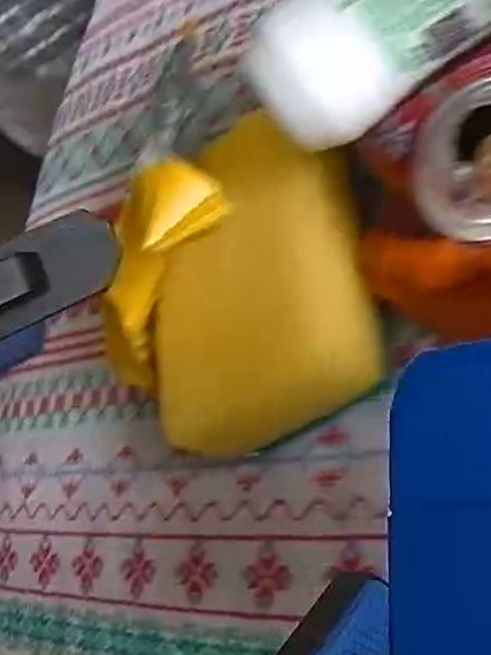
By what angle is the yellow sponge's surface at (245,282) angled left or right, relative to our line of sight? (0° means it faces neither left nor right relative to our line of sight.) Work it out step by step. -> Normal (right, down, forward): [-0.64, -0.31, -0.70]
Result: Left by 43 deg.
